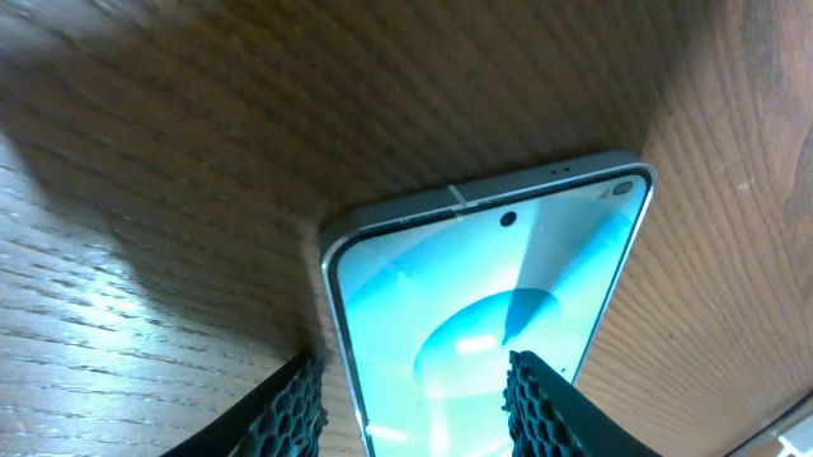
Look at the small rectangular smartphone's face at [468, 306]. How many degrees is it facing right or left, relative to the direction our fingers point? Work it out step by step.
Normal (right, down, forward): x=0.33, y=0.58, z=-0.75
Fingers: x=0.01, y=-0.44, z=0.90
Result: 20 deg right.
